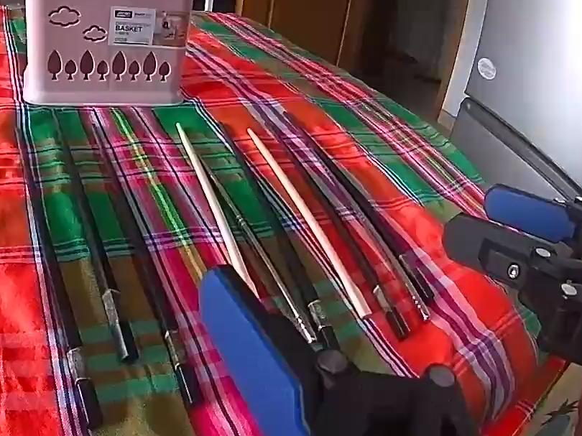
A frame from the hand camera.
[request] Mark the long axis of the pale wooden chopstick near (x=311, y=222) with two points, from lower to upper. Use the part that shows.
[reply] (x=366, y=319) and (x=248, y=129)
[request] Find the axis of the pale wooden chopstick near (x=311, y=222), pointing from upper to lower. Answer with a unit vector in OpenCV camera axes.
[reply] [0.42, 0.65, -0.63]
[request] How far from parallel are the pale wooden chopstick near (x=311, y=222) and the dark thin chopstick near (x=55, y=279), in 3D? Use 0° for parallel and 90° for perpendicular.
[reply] 10 degrees
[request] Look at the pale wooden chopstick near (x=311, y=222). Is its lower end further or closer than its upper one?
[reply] closer
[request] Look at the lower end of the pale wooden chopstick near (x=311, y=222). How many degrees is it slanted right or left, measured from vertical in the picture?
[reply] right by 32 degrees
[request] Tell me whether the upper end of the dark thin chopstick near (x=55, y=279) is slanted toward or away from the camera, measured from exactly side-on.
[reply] away
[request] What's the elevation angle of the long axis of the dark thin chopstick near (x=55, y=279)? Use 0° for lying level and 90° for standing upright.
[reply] 0 degrees
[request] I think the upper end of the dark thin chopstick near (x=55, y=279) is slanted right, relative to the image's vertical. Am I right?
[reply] no
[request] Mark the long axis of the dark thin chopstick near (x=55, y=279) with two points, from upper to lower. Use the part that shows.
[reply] (x=17, y=127) and (x=94, y=429)
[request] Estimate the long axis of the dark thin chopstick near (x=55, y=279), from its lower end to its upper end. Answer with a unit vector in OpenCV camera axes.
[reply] [-0.57, -0.62, 0.54]
